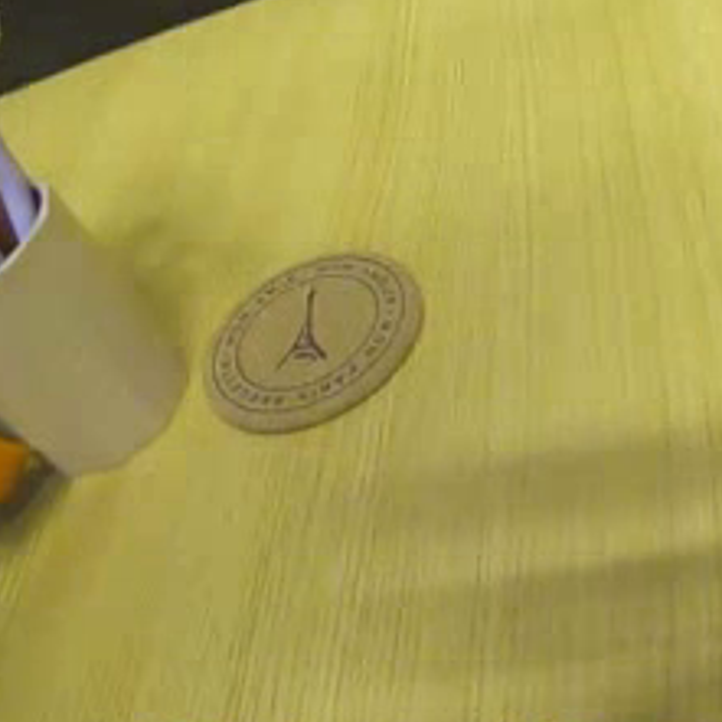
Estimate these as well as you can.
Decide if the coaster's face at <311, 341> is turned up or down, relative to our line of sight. up
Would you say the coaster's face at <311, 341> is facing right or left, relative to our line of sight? left
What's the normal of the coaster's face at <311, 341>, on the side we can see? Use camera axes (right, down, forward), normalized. [-0.44, -0.60, -0.67]
